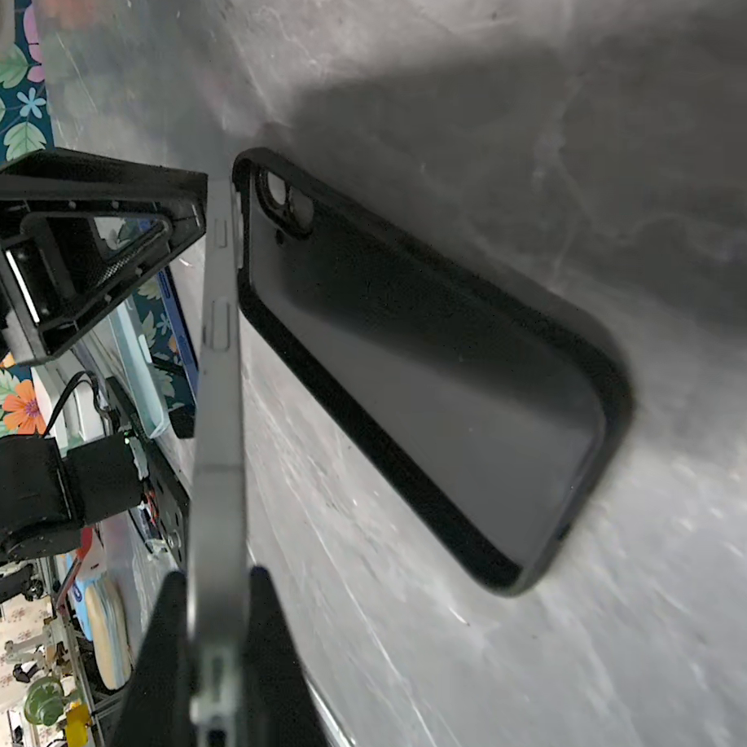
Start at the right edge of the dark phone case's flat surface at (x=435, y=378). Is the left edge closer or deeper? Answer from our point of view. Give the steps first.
Normal (right, down, forward): [-0.75, 0.30, -0.59]
Result: deeper
